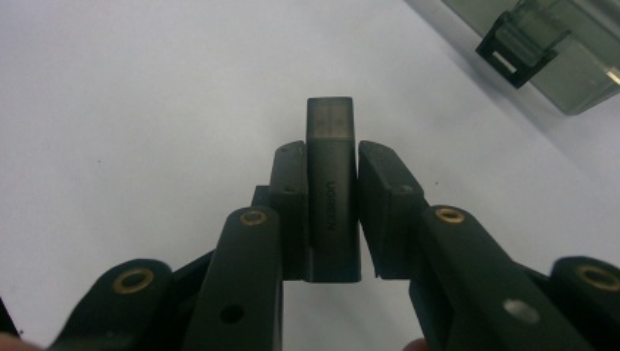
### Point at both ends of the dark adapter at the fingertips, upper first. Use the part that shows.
(330, 97) and (335, 281)

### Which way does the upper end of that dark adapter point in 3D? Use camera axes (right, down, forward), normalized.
[-0.01, -0.98, 0.21]

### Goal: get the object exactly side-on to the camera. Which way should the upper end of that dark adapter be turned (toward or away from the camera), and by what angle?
Turn it 10 degrees toward the camera.

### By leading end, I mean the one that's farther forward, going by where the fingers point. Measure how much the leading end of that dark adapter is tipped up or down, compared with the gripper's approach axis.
60 degrees up.

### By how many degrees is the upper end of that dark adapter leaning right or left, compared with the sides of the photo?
2 degrees left.

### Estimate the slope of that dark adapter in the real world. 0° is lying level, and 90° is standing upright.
1 degree.

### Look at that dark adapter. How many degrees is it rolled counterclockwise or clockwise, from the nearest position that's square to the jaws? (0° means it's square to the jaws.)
1 degree counterclockwise.

